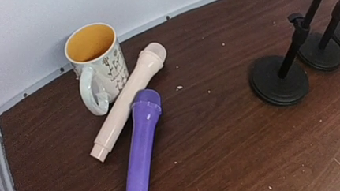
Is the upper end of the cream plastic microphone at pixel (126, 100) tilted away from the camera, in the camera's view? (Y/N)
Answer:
Y
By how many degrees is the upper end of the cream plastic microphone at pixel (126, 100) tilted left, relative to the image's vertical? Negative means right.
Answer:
-29
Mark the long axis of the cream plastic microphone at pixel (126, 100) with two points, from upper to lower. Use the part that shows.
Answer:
(160, 44) and (96, 158)
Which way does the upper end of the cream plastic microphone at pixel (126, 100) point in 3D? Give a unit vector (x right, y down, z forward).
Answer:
(0.42, -0.81, 0.41)
